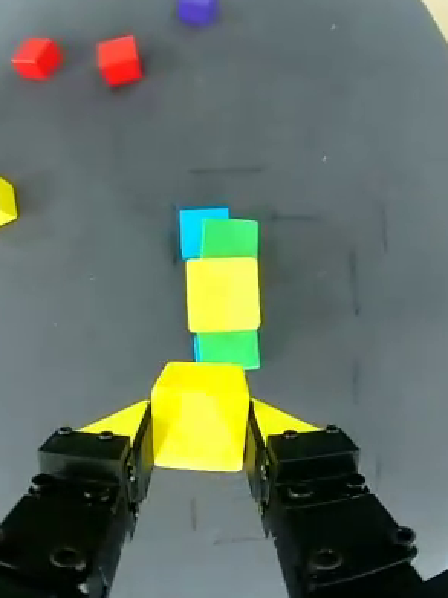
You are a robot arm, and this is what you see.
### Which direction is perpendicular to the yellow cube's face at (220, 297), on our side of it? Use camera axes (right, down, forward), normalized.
x=0.07, y=0.02, z=-1.00

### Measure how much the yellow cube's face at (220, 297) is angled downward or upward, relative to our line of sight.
1° down

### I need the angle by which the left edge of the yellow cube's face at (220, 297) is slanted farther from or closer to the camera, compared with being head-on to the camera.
3° closer

